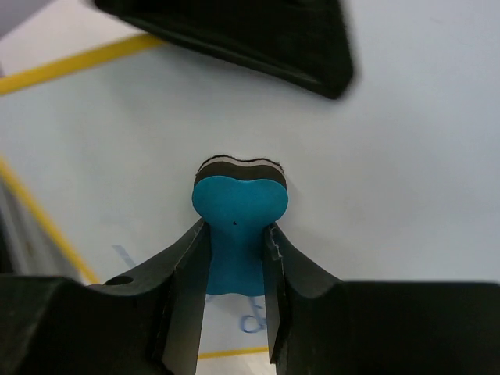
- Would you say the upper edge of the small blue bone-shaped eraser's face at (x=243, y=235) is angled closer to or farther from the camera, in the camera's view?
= closer
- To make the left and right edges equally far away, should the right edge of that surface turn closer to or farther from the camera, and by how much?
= turn it closer to the camera by 2 deg
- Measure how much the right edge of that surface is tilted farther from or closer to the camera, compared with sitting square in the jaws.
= farther by 3 deg
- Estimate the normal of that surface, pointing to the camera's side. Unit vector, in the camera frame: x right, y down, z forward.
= [0.04, 0.50, -0.87]
